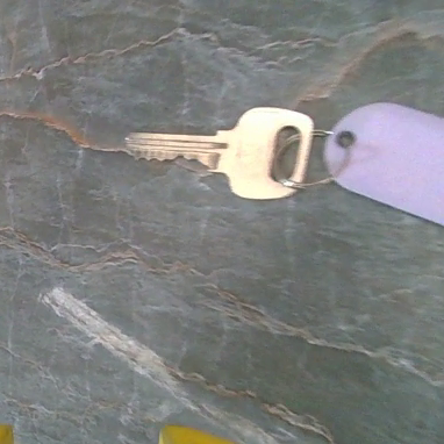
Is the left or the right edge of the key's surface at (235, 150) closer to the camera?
The right edge.

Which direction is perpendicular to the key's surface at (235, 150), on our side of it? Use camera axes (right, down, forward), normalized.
x=-0.18, y=-0.05, z=-0.98

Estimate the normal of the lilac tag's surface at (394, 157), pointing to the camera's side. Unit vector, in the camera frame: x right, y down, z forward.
x=-0.17, y=-0.01, z=-0.99

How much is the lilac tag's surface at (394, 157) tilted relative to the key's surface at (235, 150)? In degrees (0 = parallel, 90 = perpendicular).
2 degrees.

